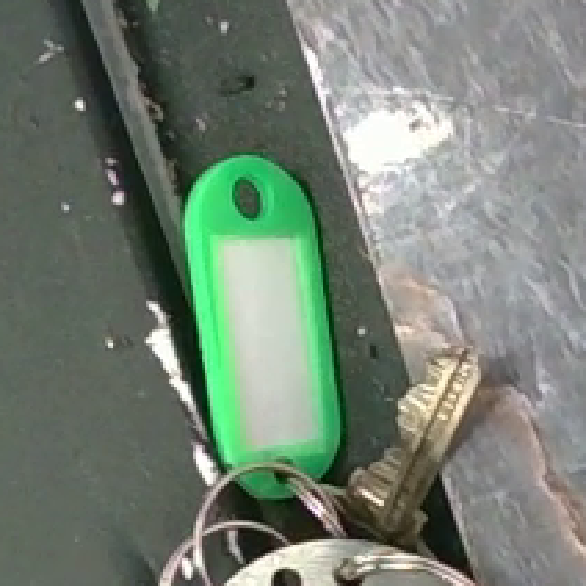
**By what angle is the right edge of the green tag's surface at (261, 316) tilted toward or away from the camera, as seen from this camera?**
Toward the camera by 9 degrees

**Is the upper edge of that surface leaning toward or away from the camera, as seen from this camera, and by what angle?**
Away from the camera by 4 degrees

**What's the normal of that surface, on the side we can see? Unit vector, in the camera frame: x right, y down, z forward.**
[-0.13, -0.10, -0.99]

